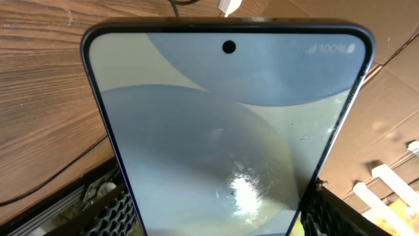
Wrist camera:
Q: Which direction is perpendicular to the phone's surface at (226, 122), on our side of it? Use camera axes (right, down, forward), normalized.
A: x=0.02, y=0.55, z=-0.84
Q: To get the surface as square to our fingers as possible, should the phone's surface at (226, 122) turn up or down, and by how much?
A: Turn it 7 deg up
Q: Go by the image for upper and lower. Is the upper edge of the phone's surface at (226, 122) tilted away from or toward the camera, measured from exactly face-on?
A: Toward
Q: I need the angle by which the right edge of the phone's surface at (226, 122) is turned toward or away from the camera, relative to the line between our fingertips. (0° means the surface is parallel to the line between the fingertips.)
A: 1 deg away
